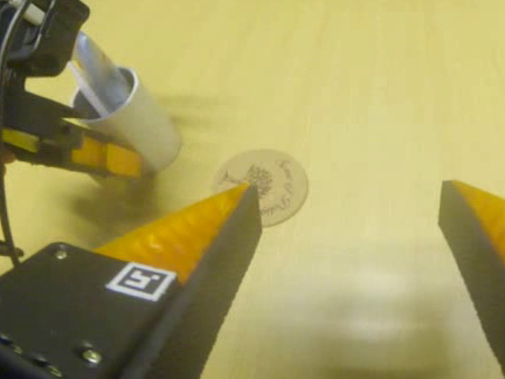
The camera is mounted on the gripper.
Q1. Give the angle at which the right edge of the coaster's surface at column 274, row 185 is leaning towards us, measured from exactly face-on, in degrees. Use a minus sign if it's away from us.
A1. 15

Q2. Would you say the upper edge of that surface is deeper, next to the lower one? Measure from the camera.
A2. Yes

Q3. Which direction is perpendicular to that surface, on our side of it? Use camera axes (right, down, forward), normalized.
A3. (-0.27, -0.47, -0.84)

